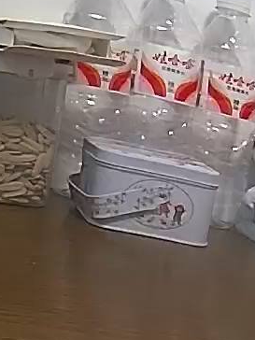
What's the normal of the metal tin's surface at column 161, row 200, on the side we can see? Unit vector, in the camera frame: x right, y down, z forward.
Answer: [0.30, 0.11, -0.95]
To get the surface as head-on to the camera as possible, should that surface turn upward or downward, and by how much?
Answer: Turn it up by 10 deg
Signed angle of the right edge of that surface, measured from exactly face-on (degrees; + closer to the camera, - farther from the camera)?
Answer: -20
